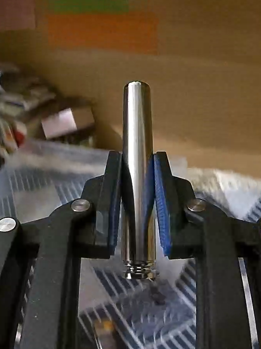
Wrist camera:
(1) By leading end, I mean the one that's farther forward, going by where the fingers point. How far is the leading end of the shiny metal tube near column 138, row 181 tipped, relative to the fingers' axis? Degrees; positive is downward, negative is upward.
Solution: -46
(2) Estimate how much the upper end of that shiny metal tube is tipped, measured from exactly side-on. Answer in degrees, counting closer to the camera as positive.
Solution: -12
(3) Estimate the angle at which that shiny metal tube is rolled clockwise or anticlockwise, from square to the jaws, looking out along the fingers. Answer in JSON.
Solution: {"direction": "anticlockwise", "degrees": 1}
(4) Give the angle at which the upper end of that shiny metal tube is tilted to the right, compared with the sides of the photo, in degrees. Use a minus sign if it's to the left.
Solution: -1
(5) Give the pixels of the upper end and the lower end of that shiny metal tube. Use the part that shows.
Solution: column 136, row 81 and column 139, row 279
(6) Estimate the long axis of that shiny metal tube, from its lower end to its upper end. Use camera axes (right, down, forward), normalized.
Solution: [0.00, -0.98, 0.21]
